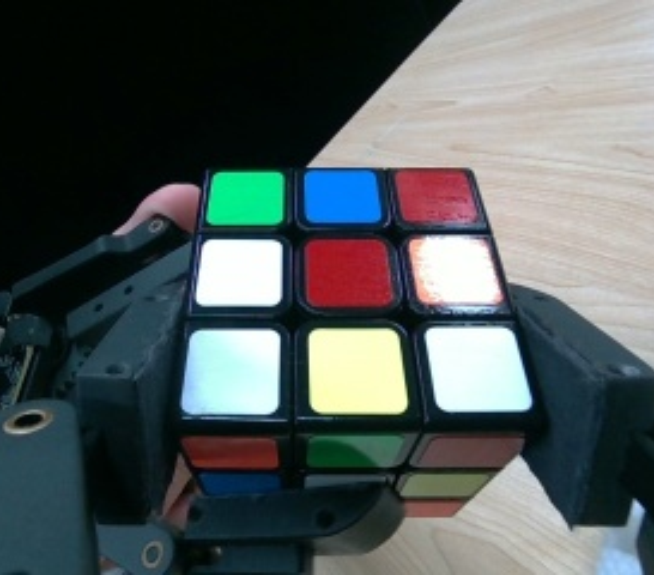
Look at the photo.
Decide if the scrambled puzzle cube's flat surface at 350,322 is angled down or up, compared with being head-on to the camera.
Up

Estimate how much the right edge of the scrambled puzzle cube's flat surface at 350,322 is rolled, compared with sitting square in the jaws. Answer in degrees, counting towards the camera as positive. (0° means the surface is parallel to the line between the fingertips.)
-1

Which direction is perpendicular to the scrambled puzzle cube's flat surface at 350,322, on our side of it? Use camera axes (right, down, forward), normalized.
x=0.08, y=-0.53, z=-0.84

